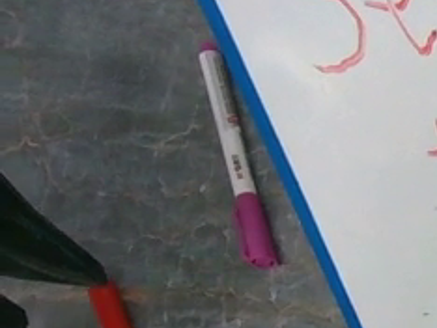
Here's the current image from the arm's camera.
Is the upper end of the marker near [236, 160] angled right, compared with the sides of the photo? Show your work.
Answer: Ends: upper [207, 43]; lower [263, 268]
Result: No
